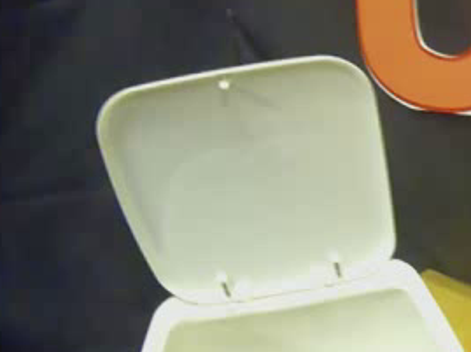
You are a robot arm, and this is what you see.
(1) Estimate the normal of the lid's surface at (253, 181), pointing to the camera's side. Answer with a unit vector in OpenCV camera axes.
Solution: [-0.04, 0.39, -0.92]
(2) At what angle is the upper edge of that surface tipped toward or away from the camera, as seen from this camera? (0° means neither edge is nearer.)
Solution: 23° toward.
